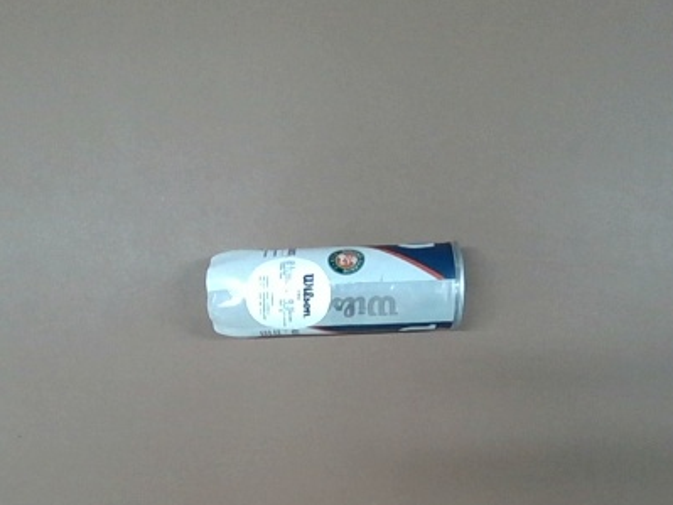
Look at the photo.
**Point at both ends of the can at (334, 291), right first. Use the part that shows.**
(463, 286) and (207, 296)

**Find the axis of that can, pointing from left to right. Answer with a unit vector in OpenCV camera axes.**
[1.00, -0.04, 0.00]

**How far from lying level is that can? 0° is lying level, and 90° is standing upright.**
0°

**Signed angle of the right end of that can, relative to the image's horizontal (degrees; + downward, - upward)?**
-2

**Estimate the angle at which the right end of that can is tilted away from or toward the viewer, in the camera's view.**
0°

